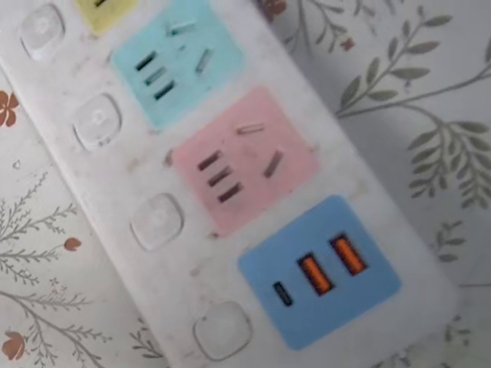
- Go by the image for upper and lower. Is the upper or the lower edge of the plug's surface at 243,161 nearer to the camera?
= the lower edge
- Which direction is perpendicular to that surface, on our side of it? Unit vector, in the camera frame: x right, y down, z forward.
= x=0.05, y=-0.40, z=-0.91
